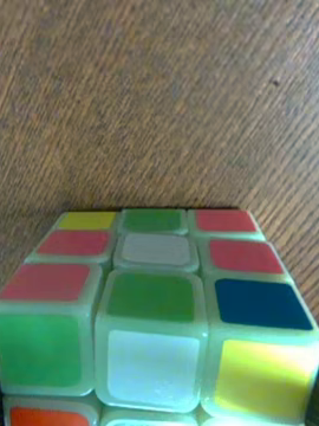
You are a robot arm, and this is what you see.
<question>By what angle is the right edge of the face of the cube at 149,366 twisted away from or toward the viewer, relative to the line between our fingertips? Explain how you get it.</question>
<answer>Normal (right, down, forward): [-0.03, 0.31, -0.95]
Line between the fingertips: [1.00, 0.01, 0.07]
Result: Toward by 5 degrees.</answer>
